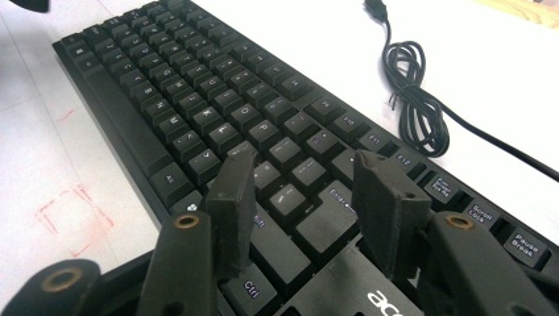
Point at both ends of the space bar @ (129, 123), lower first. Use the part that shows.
(160, 169) and (94, 73)
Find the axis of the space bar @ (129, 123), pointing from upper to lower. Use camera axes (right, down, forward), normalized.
(0.63, 0.60, -0.49)
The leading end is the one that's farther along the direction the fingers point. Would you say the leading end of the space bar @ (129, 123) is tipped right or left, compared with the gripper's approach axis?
Left
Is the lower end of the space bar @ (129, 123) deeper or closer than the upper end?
Closer
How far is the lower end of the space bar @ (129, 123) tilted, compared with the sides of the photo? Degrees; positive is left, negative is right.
-35
